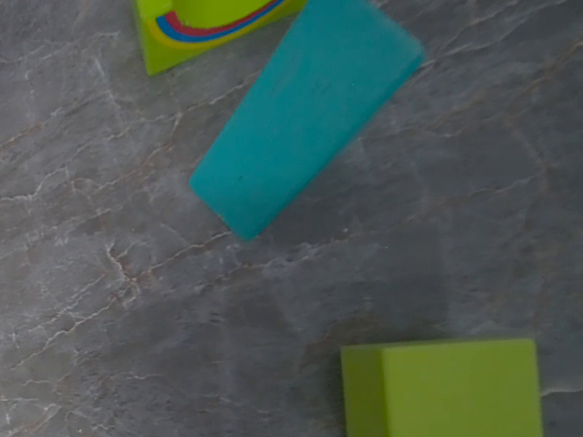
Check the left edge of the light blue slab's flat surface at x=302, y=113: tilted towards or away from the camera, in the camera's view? Away from the camera
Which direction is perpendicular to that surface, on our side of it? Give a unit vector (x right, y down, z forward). (-0.33, 0.27, -0.91)
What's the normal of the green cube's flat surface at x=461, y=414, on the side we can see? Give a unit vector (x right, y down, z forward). (0.21, -0.25, -0.94)
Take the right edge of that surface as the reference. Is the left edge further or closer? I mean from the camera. Closer
